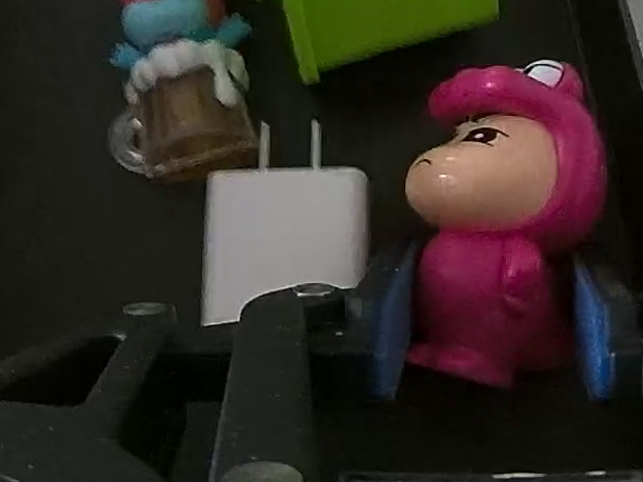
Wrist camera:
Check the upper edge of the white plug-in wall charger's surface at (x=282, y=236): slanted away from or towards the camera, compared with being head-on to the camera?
Away from the camera.
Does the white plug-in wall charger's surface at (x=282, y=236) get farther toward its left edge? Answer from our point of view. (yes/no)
Yes.
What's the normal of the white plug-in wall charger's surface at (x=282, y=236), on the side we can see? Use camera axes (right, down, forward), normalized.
(-0.17, -0.25, -0.95)
